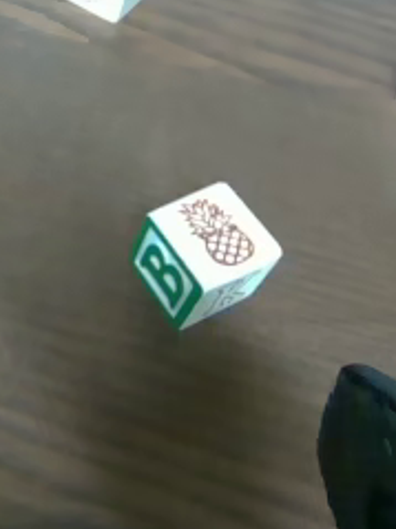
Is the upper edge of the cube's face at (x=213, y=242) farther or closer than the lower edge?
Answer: farther
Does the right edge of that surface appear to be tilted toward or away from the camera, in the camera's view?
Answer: away from the camera
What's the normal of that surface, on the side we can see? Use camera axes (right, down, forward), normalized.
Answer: [0.28, -0.47, -0.84]
